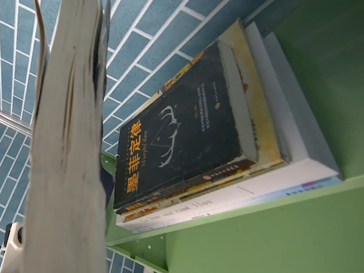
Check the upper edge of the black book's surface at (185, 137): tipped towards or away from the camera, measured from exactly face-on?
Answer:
away from the camera
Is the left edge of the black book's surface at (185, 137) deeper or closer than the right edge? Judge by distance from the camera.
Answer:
deeper
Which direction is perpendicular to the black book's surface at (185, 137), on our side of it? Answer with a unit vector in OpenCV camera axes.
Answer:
x=-0.75, y=-0.37, z=-0.55
